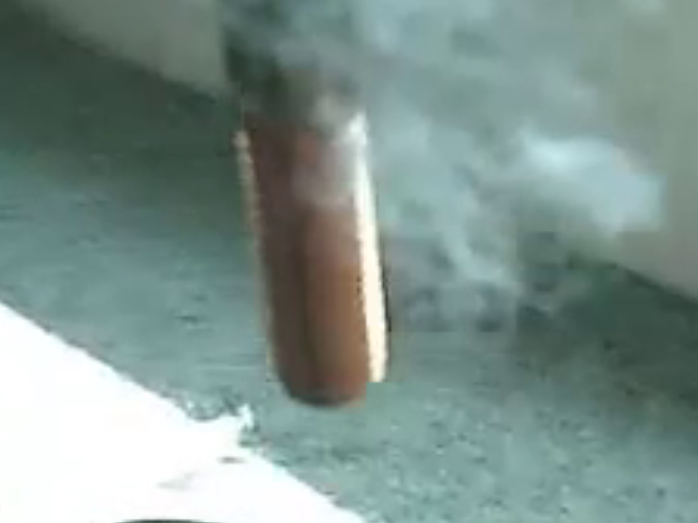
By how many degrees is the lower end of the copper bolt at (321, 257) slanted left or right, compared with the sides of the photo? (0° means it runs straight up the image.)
7 degrees right
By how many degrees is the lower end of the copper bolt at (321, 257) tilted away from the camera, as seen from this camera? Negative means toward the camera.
34
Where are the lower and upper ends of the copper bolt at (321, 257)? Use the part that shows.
(339, 404) and (303, 106)
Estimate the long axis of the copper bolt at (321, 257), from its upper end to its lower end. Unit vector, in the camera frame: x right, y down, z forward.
[0.09, 0.82, 0.56]
